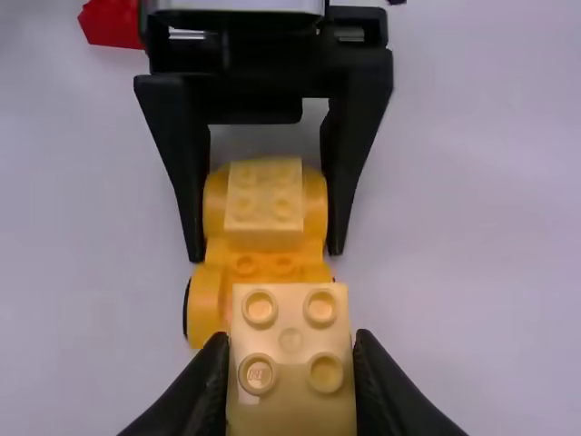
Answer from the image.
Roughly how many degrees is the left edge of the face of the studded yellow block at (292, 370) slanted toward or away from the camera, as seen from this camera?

0°

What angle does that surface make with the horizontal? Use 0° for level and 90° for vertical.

4°

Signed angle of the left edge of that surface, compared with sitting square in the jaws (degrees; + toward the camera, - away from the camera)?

1

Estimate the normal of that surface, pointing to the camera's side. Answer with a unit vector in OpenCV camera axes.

[-0.01, -0.47, -0.88]

